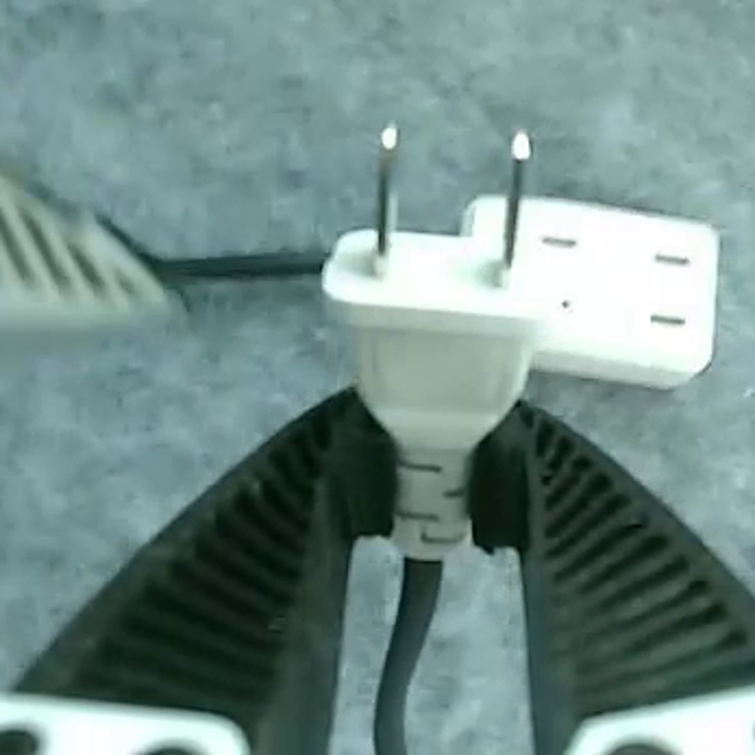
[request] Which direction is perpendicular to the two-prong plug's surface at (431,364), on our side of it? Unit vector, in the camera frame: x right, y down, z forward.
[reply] x=-0.09, y=0.75, z=-0.65
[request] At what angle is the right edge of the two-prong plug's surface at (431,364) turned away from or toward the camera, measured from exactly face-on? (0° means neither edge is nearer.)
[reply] 4° toward
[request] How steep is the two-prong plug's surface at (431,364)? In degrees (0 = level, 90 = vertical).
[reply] 61°
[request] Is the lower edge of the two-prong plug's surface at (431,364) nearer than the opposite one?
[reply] no
